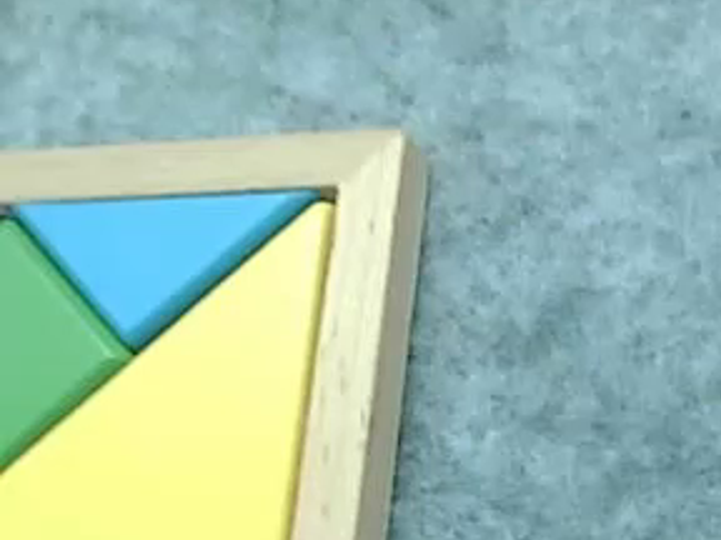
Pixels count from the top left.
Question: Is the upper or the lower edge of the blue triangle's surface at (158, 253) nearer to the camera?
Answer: Lower.

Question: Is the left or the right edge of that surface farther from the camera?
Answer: Left.

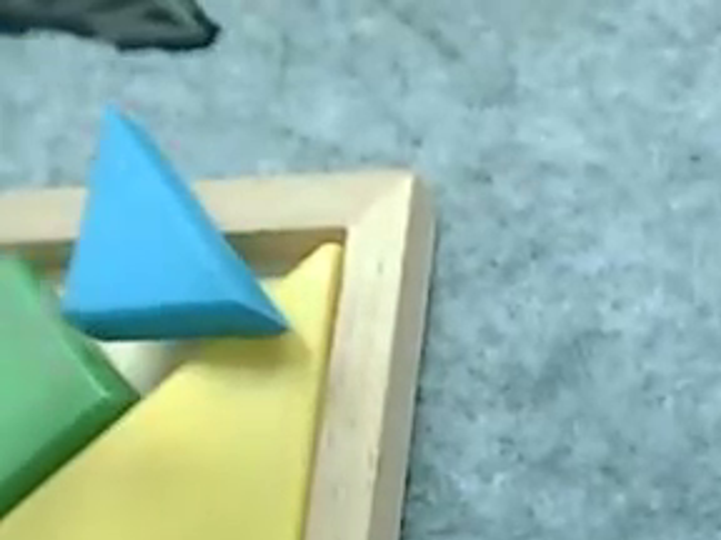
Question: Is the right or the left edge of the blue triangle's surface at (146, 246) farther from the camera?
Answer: Left.

